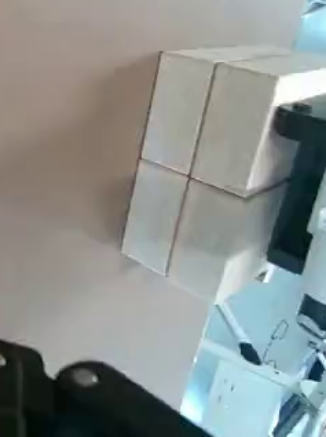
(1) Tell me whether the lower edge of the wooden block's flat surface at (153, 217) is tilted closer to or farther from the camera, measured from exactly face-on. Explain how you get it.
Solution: Normal (right, down, forward): (-0.53, 0.25, -0.81)
Result: farther
